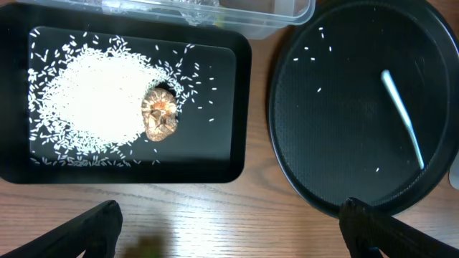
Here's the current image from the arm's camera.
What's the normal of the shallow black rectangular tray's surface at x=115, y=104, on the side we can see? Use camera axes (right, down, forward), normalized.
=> [0.21, 0.10, -0.97]
